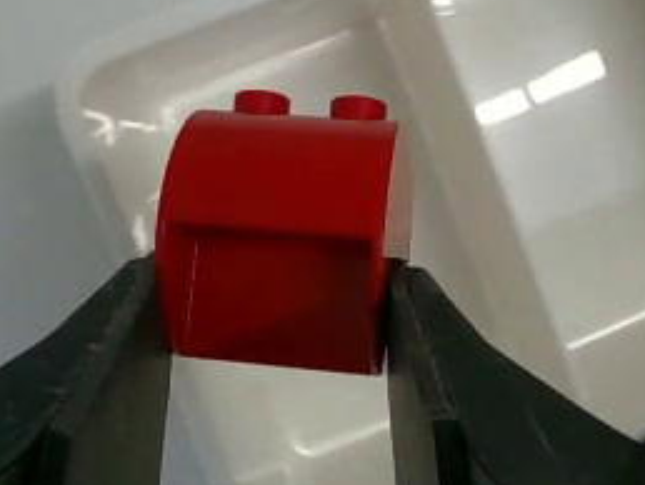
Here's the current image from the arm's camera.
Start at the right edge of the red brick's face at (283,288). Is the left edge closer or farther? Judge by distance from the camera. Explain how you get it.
Normal (right, down, forward): (-0.19, 0.05, -0.98)
Result: Farther.
